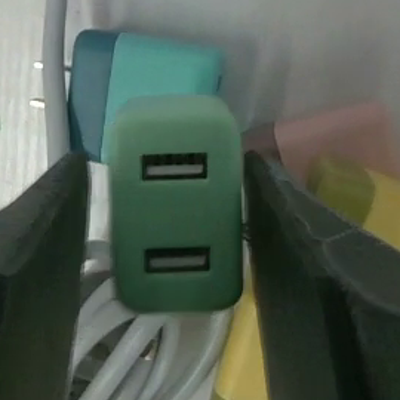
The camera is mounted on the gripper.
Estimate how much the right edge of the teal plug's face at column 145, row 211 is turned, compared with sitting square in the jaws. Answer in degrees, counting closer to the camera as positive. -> 2
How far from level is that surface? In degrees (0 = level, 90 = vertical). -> 11 degrees
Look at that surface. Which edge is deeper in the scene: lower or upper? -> the lower edge
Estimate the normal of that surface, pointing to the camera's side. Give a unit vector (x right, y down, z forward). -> [0.01, 0.19, -0.98]
